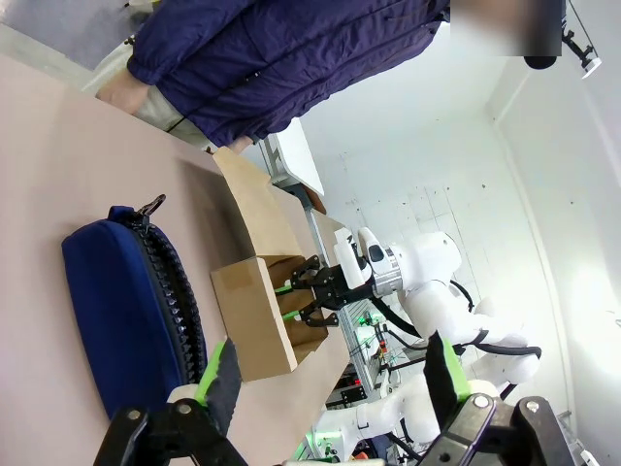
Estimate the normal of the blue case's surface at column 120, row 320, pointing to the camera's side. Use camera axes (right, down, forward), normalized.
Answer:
[-0.02, -0.07, -1.00]
